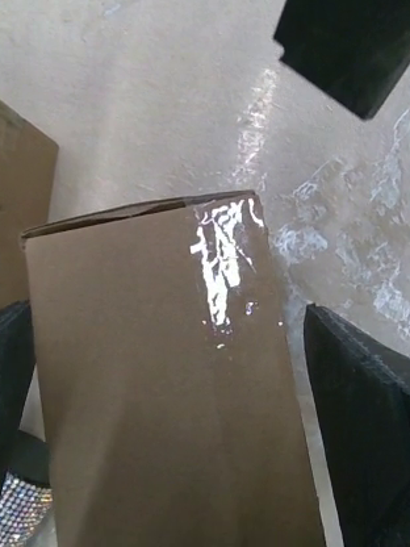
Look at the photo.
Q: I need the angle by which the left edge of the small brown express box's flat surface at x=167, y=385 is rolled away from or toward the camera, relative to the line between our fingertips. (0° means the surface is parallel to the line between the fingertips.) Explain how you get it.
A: Normal (right, down, forward): x=-0.10, y=-0.05, z=-0.99
Line between the fingertips: x=1.00, y=0.00, z=0.03
Result: 7° away.
